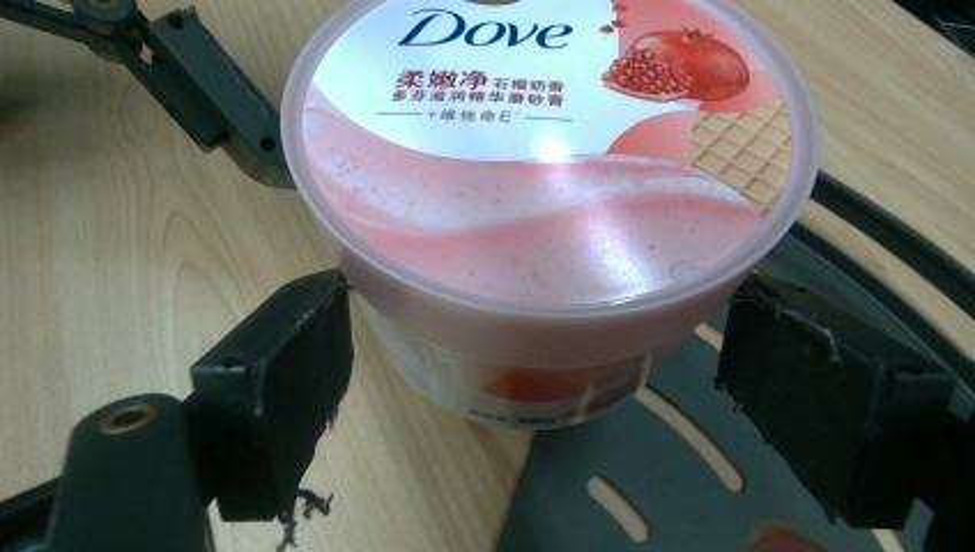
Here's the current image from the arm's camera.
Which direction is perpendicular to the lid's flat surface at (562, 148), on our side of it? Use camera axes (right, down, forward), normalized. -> (-0.01, -0.47, -0.89)
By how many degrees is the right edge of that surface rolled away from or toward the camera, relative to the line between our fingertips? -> toward by 1 degree
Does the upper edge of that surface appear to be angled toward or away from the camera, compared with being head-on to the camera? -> away
